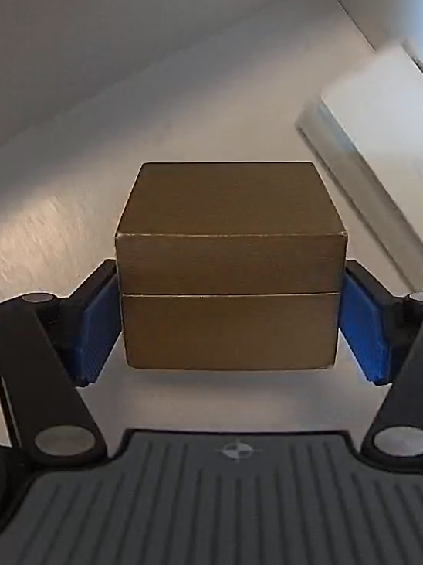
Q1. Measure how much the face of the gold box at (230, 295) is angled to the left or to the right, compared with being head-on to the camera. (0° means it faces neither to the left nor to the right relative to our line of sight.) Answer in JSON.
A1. {"direction": "none", "degrees": 0}

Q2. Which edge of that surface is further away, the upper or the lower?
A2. Lower.

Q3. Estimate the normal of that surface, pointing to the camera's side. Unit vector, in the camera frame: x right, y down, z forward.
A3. [-0.03, 0.33, -0.94]

